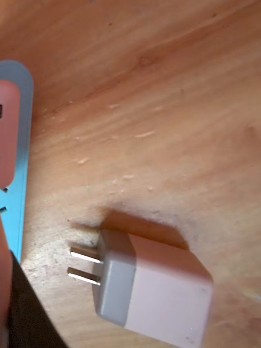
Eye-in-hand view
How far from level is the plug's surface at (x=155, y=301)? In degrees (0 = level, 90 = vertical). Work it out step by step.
Normal (right, down, forward): [0.20, 0.22, -0.96]
Up: [0.18, 0.26, -0.95]
Result: 3°
